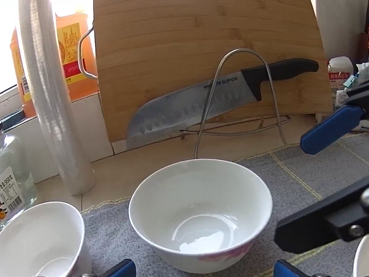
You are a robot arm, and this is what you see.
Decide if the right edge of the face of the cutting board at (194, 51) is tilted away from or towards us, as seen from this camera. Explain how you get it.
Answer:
Normal (right, down, forward): x=0.17, y=0.02, z=-0.99
Result: Away from us
